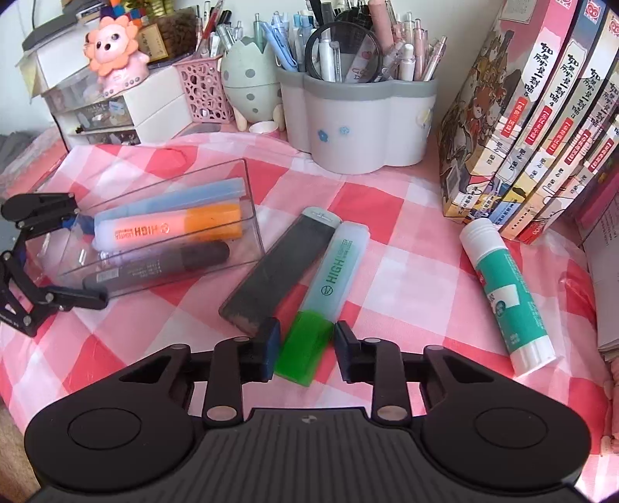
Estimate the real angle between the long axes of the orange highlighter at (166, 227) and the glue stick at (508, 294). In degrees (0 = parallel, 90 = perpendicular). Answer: 84°
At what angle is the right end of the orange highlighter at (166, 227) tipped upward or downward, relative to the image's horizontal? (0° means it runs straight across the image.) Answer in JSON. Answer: {"direction": "up", "degrees": 9}
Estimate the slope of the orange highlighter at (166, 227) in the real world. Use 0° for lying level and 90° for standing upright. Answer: 7°
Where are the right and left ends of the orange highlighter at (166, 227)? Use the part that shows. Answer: (241, 216) and (92, 240)
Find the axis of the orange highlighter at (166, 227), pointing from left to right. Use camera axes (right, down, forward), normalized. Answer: [0.98, -0.12, 0.17]
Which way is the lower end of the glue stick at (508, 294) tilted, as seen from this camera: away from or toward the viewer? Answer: Toward
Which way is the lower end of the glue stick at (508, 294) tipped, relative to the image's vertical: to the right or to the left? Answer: Right
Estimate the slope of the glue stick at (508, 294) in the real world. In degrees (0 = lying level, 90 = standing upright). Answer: 0°
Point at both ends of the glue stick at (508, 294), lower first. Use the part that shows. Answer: (535, 369) and (471, 221)
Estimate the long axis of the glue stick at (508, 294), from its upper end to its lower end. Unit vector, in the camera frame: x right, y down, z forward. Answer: [0.10, 0.78, -0.61]
